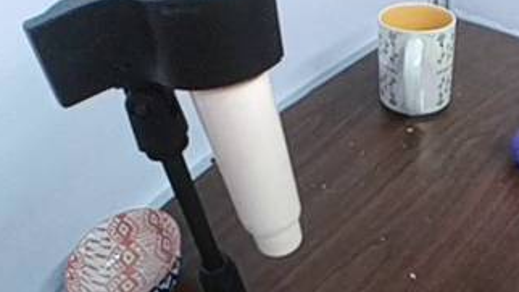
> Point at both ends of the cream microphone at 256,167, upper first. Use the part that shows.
228,79 and 285,255
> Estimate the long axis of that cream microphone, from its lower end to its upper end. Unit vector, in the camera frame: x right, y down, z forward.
(-0.24, -0.77, -0.59)
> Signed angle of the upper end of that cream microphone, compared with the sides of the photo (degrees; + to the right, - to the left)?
-18
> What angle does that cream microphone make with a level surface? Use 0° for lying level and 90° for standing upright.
87°
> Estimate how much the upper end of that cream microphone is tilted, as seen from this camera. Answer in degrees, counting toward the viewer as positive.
39
